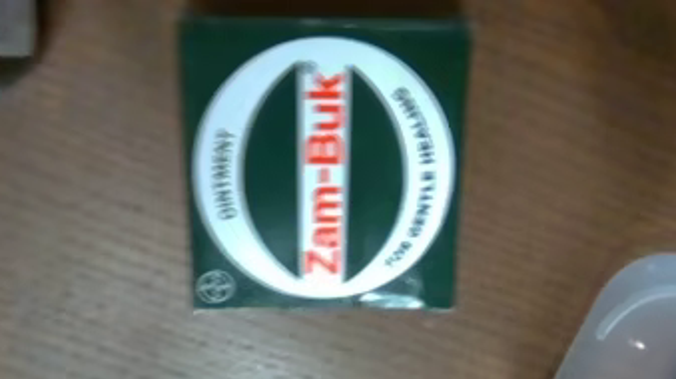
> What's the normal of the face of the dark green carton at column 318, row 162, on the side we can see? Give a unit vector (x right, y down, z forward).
[0.06, 0.16, -0.98]
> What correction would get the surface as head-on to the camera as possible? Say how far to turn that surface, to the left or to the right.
turn it 2° to the left
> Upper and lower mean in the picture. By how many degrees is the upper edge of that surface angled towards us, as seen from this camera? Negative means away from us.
7
